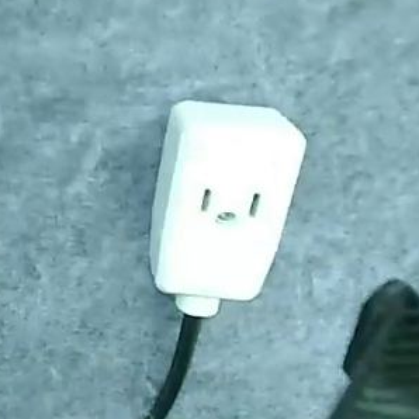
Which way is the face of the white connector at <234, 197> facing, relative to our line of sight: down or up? down
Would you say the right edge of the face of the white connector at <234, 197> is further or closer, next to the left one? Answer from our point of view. further
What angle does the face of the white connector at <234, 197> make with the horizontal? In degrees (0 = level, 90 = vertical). 4°
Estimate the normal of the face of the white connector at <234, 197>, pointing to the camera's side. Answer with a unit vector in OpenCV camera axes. [0.17, 0.48, -0.86]
